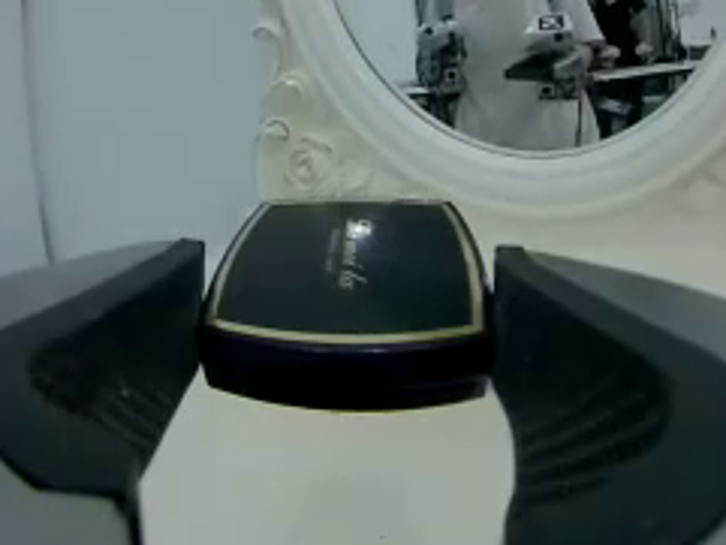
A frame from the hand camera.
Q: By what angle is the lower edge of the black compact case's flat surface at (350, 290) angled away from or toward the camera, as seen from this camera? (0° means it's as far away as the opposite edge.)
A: Toward by 38°
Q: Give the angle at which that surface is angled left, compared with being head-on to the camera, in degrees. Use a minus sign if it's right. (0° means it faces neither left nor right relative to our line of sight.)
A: 2
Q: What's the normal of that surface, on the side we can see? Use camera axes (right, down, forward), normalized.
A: x=-0.01, y=-0.64, z=-0.77
